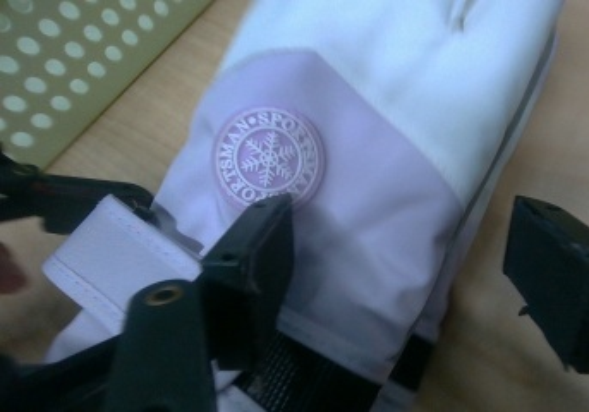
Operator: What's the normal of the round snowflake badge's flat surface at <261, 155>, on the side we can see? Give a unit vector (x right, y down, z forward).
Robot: [-0.16, -0.03, -0.99]
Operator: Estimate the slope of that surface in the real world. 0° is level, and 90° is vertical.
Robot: 31 degrees.
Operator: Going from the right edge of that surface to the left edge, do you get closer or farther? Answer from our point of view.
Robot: Farther.
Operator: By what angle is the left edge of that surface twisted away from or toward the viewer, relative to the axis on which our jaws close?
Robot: Toward by 1 degree.
